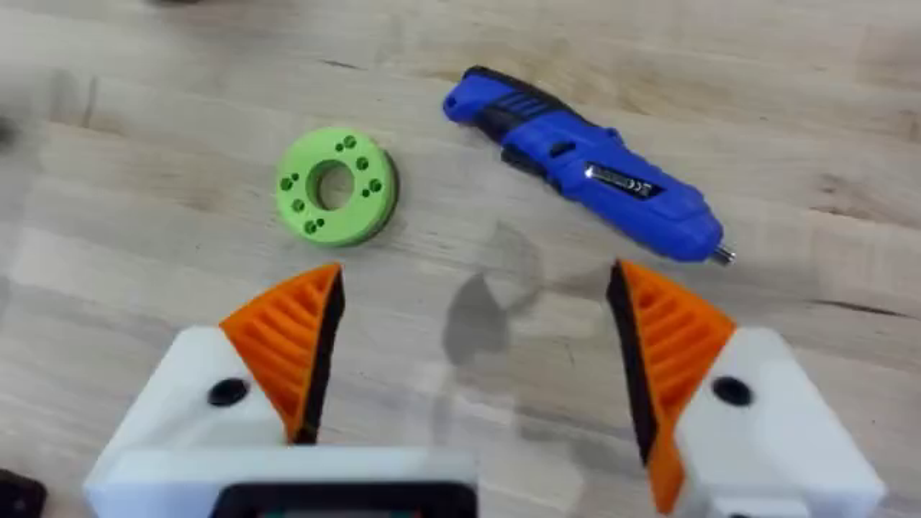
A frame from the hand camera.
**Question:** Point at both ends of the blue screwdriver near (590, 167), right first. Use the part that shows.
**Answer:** (729, 264) and (459, 76)

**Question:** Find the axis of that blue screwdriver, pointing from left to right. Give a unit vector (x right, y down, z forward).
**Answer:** x=0.76, y=0.61, z=-0.22

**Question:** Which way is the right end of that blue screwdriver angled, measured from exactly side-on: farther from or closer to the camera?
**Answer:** closer

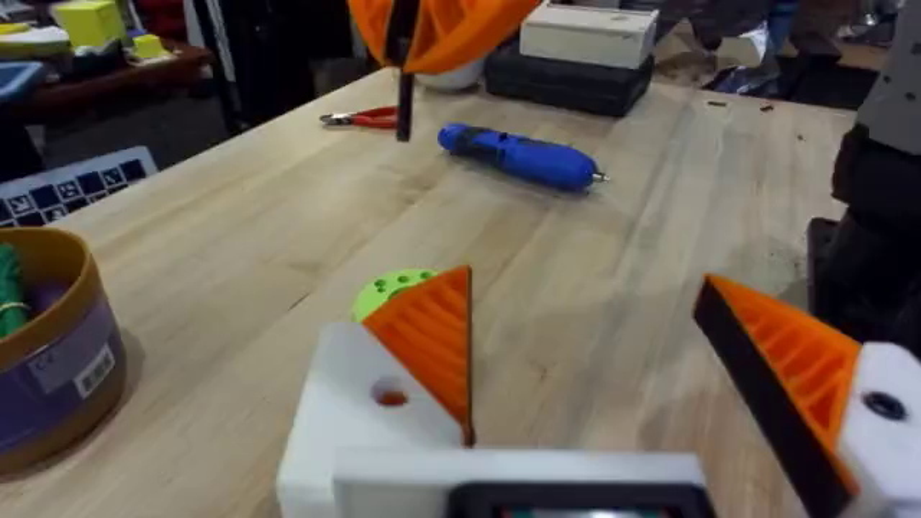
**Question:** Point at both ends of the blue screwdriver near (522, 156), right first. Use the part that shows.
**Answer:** (607, 180) and (438, 132)

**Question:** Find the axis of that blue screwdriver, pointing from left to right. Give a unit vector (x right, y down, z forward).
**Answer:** x=0.78, y=0.34, z=-0.52

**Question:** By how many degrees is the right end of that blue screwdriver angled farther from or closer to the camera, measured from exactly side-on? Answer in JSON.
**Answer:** {"direction": "closer", "degrees": 30}

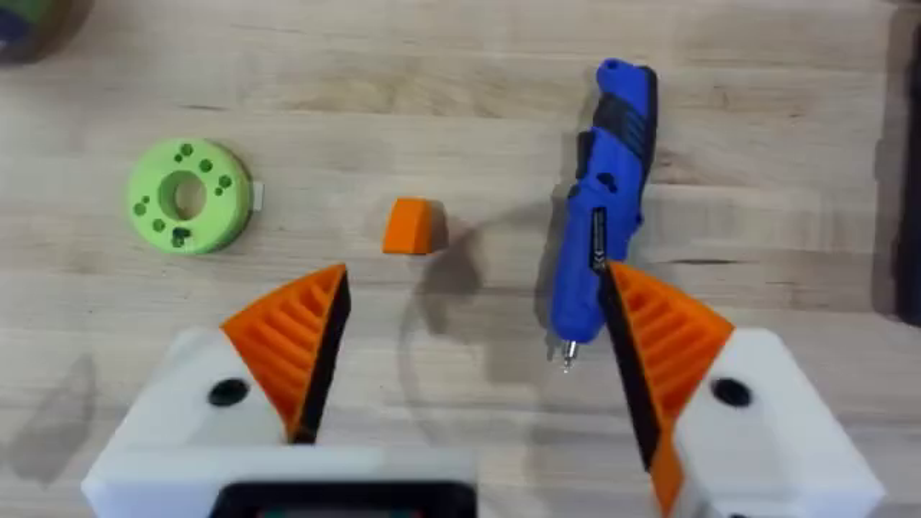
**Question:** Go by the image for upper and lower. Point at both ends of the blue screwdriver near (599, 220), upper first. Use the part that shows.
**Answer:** (642, 63) and (559, 368)

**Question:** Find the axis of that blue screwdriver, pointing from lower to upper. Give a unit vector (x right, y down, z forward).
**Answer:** x=0.27, y=-0.96, z=0.03

